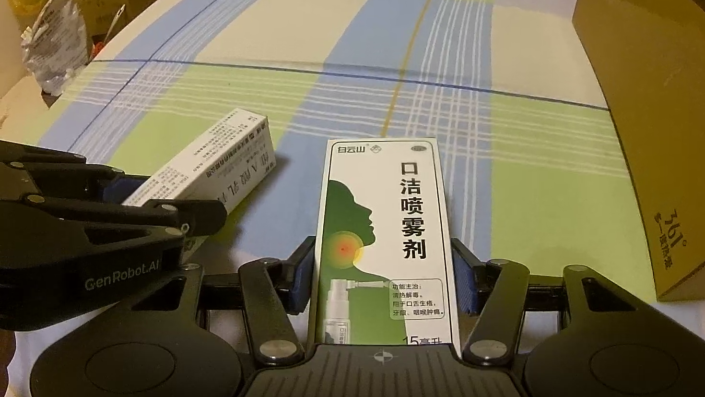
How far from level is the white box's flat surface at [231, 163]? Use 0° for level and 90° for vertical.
85 degrees
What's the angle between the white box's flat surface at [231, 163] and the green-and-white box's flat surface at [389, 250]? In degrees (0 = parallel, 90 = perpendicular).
86 degrees
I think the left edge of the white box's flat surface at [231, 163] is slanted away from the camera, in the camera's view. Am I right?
no
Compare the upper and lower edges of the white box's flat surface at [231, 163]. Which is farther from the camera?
lower
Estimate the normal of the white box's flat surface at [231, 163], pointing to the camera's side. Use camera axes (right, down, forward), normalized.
[0.88, 0.29, -0.38]
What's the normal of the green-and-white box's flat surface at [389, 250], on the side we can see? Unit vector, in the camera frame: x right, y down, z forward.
[-0.08, -0.57, -0.82]
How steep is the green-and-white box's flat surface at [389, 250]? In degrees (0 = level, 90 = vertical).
1 degree
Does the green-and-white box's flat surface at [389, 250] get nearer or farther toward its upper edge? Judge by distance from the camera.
farther
